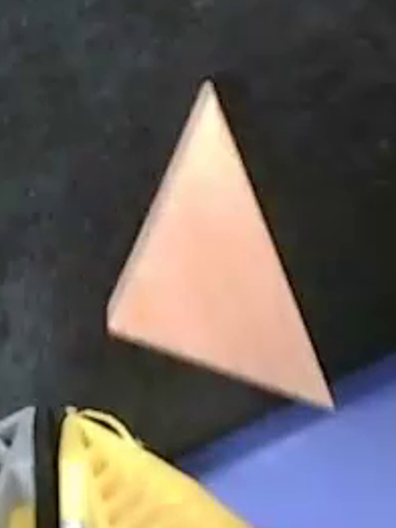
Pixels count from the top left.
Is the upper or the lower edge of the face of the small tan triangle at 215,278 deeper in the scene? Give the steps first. Normal (right, down, forward): [0.11, 0.37, -0.92]
Result: the lower edge
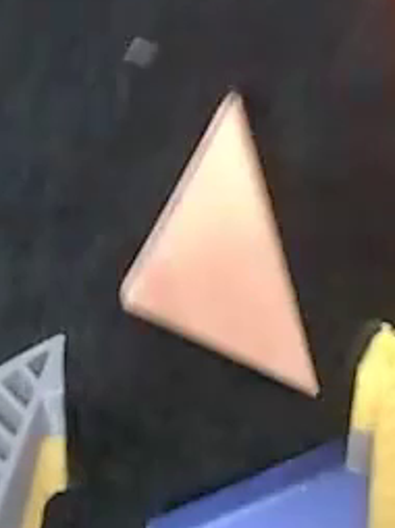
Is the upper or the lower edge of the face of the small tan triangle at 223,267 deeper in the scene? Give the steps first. Normal (right, down, forward): [0.13, 0.24, -0.96]
Result: the lower edge
